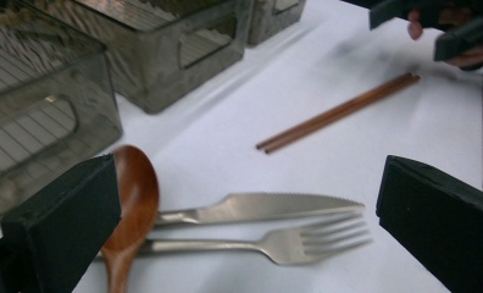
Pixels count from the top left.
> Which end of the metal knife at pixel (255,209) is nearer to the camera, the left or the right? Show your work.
Ends: right (362,199); left (155,218)
Axis, left to right (right, down, forward): (0.97, -0.05, 0.23)
Result: The left end
